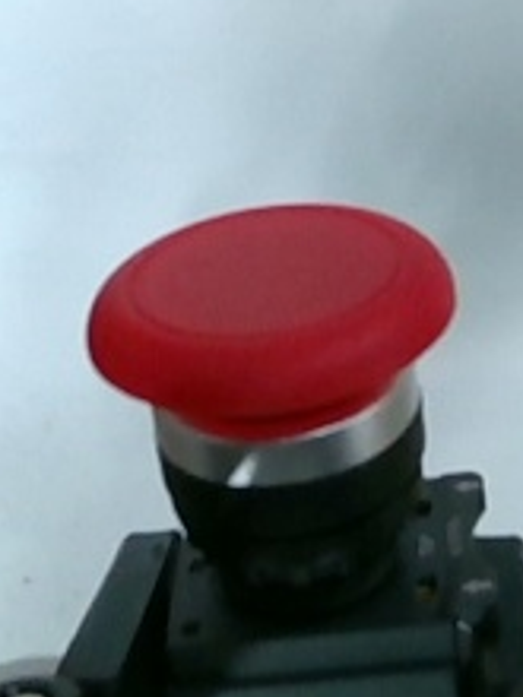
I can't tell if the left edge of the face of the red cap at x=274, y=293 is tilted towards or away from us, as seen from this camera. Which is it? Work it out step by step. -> Normal (right, down, forward): (-0.10, -0.83, -0.55)
Result: Away.
